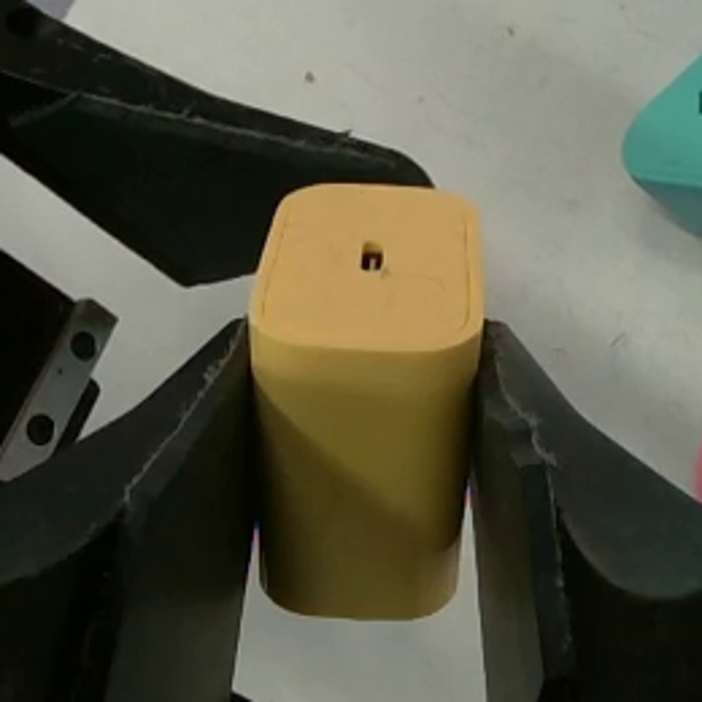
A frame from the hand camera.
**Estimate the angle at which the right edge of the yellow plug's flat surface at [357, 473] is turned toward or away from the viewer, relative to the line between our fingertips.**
toward the viewer by 1 degree

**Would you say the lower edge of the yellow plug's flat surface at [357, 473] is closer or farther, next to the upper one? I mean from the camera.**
farther

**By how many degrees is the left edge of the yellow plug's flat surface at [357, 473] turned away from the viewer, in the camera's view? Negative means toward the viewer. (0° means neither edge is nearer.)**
5

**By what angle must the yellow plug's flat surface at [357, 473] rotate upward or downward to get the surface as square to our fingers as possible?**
turn it downward by 21 degrees

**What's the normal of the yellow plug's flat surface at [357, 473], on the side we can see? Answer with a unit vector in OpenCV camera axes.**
x=-0.07, y=0.59, z=-0.80

